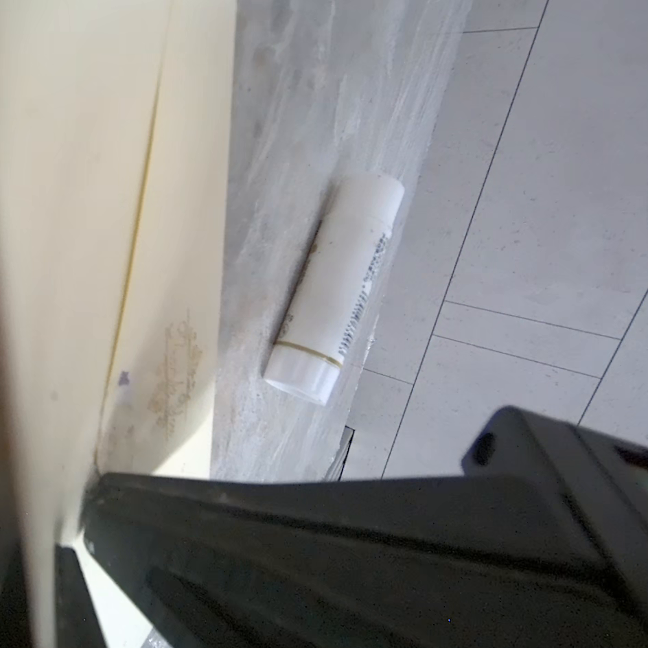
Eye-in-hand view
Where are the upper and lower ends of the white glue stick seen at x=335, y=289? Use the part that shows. x=377, y=173 and x=295, y=396
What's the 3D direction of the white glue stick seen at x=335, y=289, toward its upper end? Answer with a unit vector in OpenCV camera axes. (0.32, -0.92, 0.25)
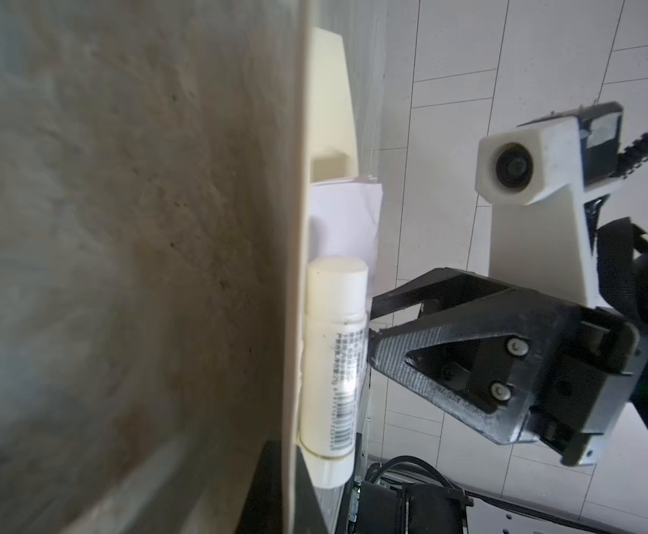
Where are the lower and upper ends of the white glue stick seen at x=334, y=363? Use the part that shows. x=318, y=487 and x=347, y=256
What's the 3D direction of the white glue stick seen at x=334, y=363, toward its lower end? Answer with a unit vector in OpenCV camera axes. (-0.11, 0.99, 0.13)
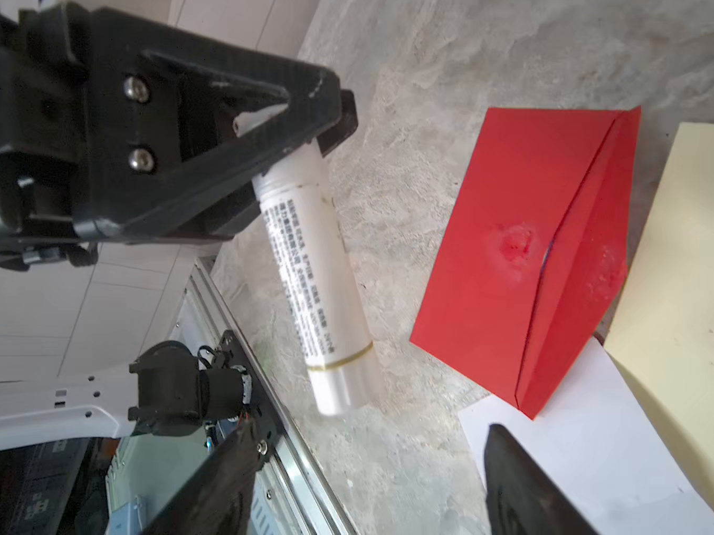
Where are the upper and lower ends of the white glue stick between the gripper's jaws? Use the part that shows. x=282, y=147 and x=351, y=410
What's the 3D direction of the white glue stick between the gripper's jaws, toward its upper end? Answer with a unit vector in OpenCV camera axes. (-0.28, -0.96, -0.04)
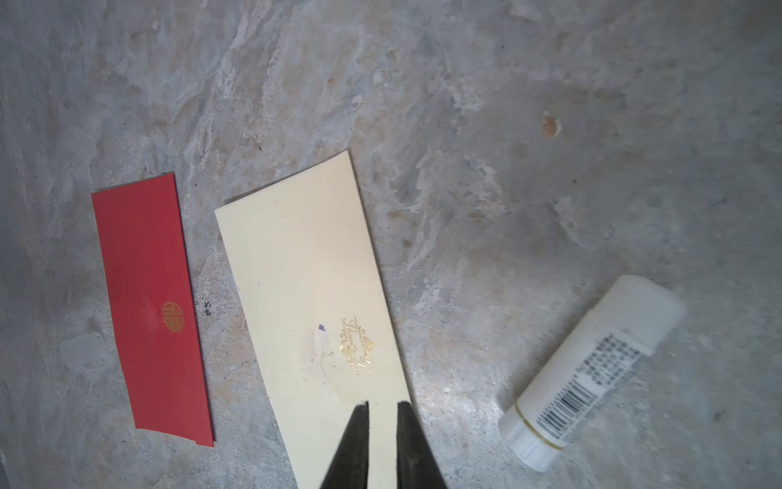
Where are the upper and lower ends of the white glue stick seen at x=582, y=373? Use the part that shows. x=660, y=286 and x=512, y=451
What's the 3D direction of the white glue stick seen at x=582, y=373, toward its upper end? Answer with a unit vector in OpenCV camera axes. (0.48, -0.85, -0.22)
